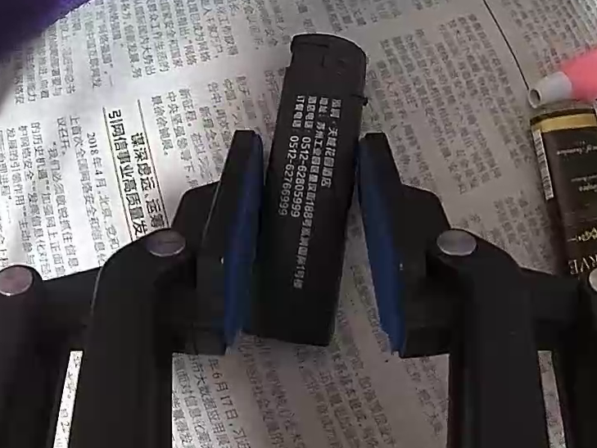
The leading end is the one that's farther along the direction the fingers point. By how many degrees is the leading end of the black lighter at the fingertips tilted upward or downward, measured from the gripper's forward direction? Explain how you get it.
Ends: upper (325, 34); lower (290, 342)
Axis, lower to upper (right, down, forward): (0.11, -0.98, 0.14)
Fingers: (0.01, -0.62, 0.78)
Result: Upward by 43°
